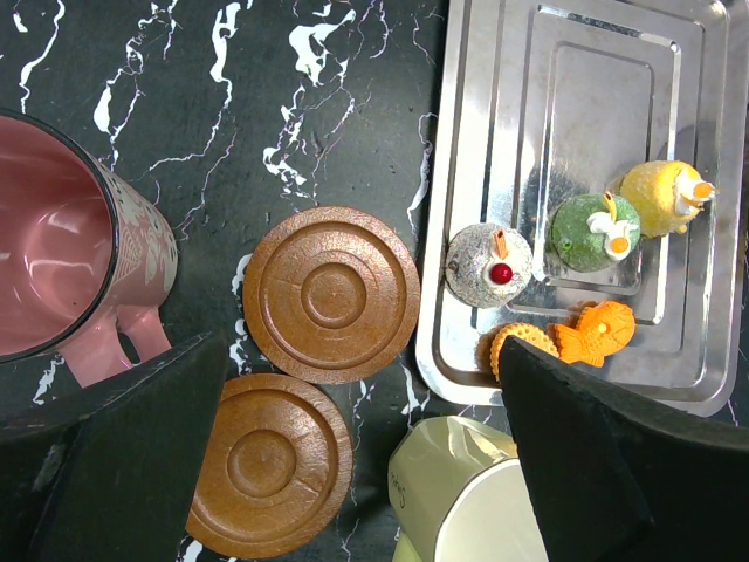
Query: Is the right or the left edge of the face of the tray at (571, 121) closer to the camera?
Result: left
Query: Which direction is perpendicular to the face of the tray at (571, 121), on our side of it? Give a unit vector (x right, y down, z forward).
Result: x=0.23, y=-0.03, z=-0.97
